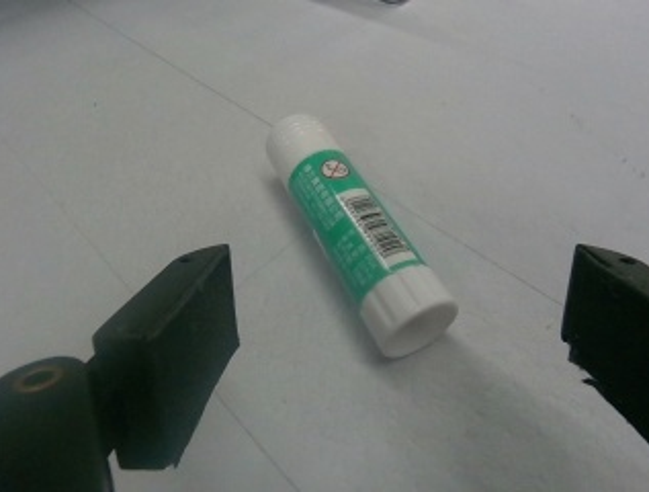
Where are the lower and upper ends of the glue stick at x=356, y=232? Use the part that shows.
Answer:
x=428, y=343 and x=282, y=120
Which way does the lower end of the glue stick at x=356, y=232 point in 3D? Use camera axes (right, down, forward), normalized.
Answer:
[0.42, 0.71, -0.57]
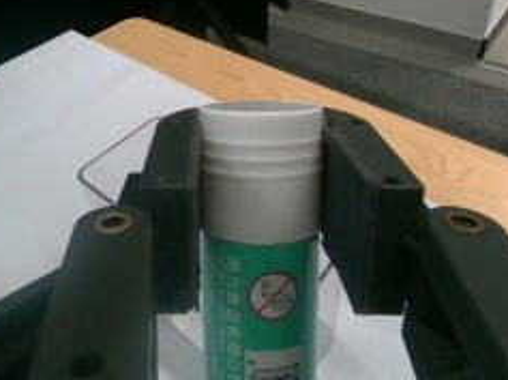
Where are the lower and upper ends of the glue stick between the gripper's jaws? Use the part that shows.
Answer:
x=263, y=379 and x=258, y=101
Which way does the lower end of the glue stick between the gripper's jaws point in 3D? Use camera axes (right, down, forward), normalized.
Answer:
[0.01, 0.98, 0.21]
